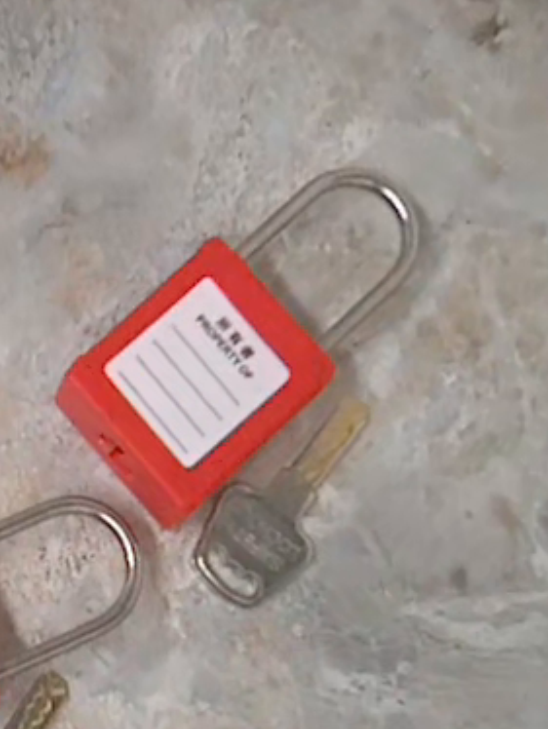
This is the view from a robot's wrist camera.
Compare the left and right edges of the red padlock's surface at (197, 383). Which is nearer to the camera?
Left.

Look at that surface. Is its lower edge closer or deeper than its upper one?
Closer.

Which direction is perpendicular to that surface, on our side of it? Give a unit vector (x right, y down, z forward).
[0.27, -0.30, -0.91]

